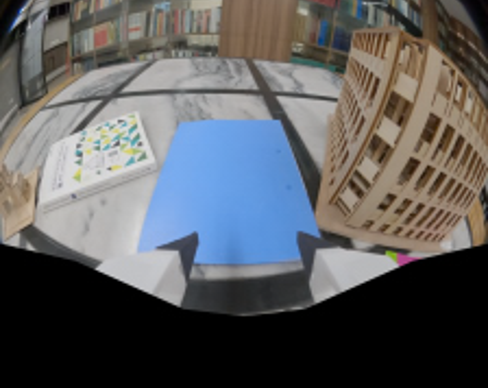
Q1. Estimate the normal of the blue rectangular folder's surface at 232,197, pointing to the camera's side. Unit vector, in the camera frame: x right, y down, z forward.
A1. x=0.07, y=-0.61, z=-0.79

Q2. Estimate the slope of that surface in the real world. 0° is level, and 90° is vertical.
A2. 1°

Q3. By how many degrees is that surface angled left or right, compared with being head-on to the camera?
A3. 2° right

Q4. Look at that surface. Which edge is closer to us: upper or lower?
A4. The lower edge

